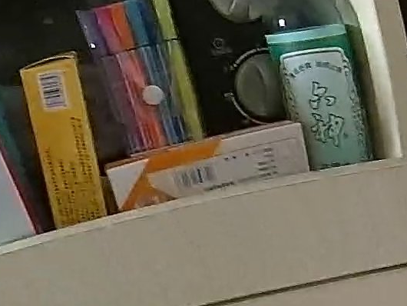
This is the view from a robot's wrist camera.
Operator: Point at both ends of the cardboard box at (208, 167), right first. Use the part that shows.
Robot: (306, 149) and (111, 189)
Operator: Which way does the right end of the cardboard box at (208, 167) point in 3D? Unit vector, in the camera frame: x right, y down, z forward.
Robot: x=0.96, y=-0.22, z=0.17
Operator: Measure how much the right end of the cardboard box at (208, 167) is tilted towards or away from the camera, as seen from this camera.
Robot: 10° away from the camera
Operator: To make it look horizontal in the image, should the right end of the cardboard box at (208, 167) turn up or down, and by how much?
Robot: turn it 12° down
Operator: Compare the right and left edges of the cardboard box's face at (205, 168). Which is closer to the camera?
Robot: the left edge
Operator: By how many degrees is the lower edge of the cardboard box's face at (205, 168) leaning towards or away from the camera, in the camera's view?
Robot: 6° away from the camera
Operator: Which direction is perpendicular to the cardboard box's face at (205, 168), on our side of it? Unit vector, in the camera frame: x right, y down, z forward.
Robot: x=0.20, y=0.07, z=-0.98
